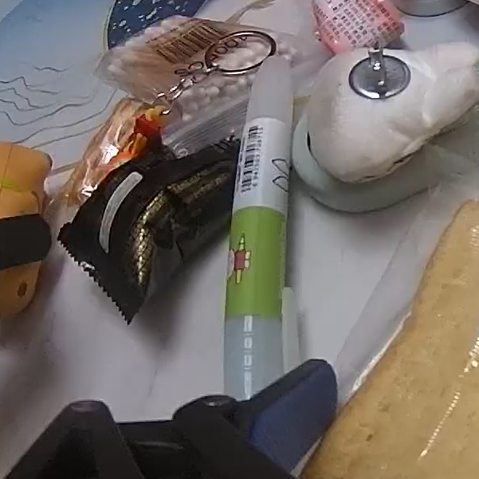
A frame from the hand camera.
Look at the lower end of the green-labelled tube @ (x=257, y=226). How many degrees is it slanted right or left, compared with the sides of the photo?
left by 5 degrees

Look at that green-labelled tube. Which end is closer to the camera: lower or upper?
the lower end

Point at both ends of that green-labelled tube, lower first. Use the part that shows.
(x=250, y=400) and (x=280, y=54)

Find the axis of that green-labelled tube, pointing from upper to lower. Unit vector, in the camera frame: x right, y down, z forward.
[-0.09, 0.91, -0.40]

